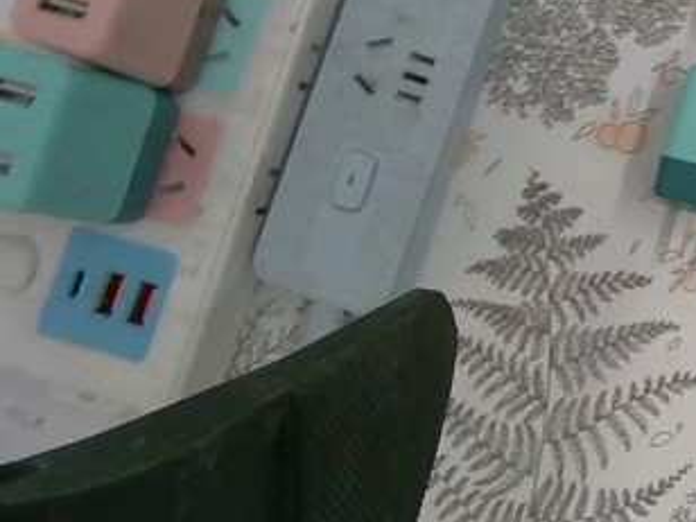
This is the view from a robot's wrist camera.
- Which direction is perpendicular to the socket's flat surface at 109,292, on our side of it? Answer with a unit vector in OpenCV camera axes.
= (-0.34, -0.03, -0.94)
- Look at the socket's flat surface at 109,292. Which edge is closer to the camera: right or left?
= Right.
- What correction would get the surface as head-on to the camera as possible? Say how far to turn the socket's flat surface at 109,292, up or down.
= 0 degrees.
